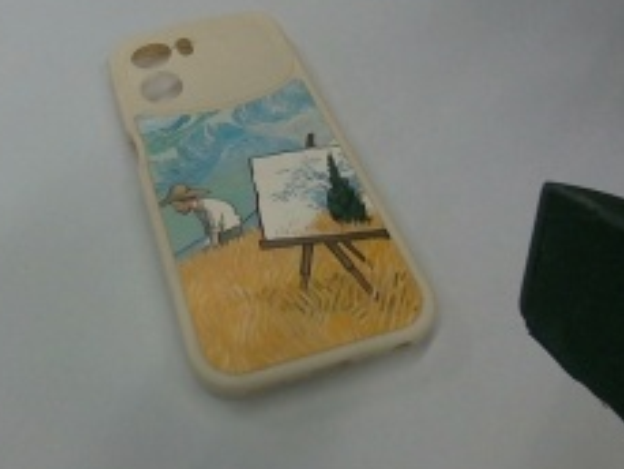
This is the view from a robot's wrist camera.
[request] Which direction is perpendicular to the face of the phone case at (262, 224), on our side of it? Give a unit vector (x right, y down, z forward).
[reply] x=0.09, y=-0.55, z=-0.83
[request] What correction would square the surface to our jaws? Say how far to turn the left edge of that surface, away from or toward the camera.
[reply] Turn it 5 degrees toward the camera.
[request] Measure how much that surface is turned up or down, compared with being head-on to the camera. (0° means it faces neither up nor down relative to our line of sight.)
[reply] 34 degrees up.
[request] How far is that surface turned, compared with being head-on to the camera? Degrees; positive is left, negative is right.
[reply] -2
